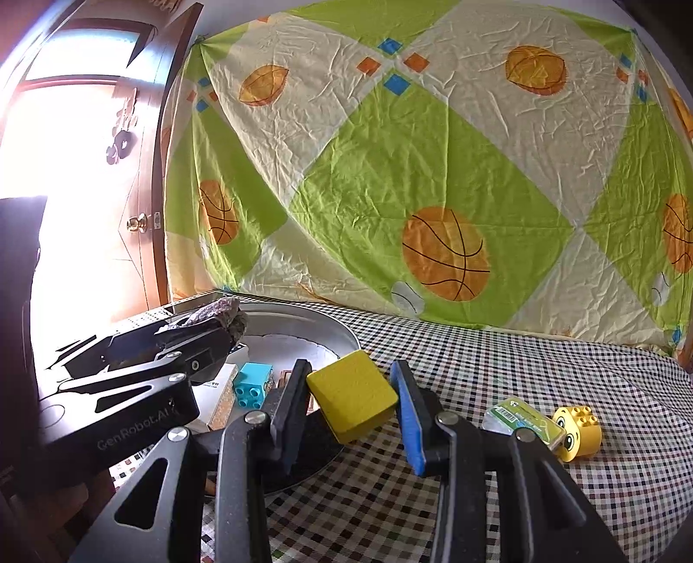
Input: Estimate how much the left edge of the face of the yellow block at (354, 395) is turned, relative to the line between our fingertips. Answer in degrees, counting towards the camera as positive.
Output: -3
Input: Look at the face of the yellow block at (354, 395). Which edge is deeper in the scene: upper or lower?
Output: the upper edge
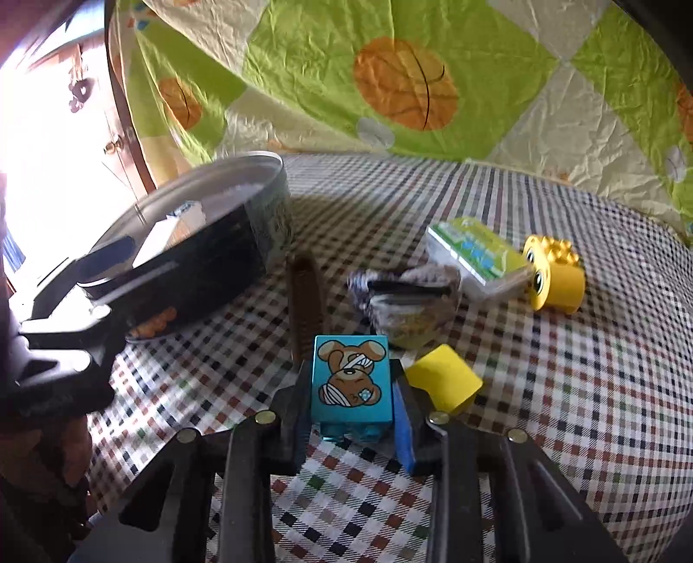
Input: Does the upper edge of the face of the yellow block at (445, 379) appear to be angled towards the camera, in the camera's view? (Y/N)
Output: N
